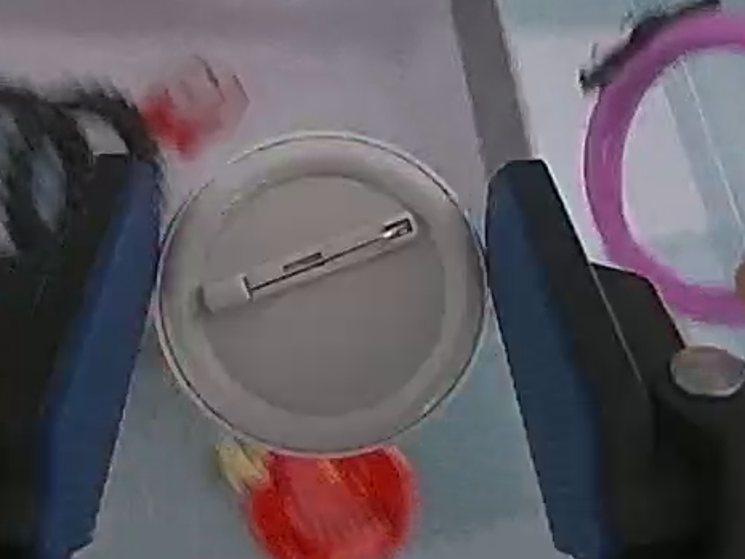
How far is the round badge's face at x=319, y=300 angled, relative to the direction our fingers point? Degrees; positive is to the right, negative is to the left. -2
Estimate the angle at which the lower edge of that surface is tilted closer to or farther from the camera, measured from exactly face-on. farther by 2°
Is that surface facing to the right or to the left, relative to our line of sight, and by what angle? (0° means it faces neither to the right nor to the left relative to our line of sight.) 0°
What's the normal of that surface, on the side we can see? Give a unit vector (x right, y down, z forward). (0.05, 0.00, -1.00)
